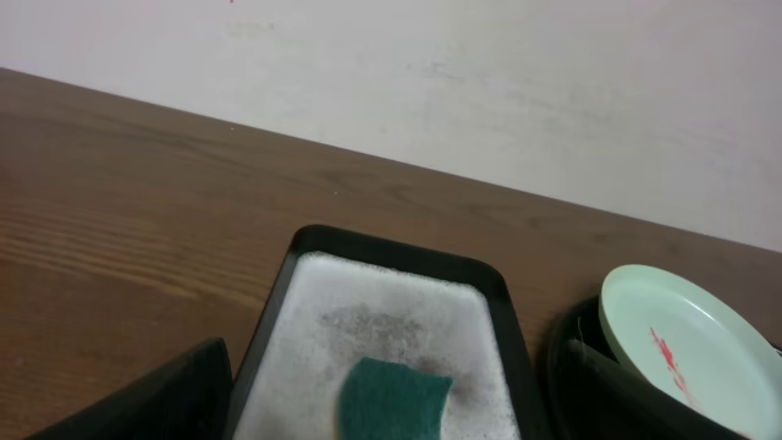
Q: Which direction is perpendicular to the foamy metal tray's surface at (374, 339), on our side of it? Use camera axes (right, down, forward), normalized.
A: x=0.24, y=-0.82, z=-0.52
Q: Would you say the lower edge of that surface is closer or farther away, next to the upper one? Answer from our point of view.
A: closer
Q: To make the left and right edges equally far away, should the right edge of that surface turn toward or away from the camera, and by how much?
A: turn it toward the camera by 16 deg
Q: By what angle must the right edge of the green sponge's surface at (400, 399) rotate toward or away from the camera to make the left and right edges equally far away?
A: turn it toward the camera by 20 deg
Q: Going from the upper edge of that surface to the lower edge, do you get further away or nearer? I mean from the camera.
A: nearer
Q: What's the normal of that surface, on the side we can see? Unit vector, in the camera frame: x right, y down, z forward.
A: x=0.27, y=-0.80, z=-0.53
